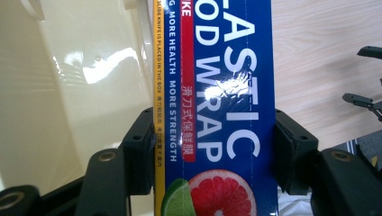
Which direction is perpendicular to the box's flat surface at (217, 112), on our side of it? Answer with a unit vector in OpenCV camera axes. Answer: x=0.08, y=-0.08, z=-0.99
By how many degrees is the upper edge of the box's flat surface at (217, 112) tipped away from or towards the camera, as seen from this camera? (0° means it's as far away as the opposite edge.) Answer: Away by 3 degrees.
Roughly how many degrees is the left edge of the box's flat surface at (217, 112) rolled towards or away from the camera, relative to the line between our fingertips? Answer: Towards by 5 degrees.
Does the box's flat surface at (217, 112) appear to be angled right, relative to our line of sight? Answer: Yep.
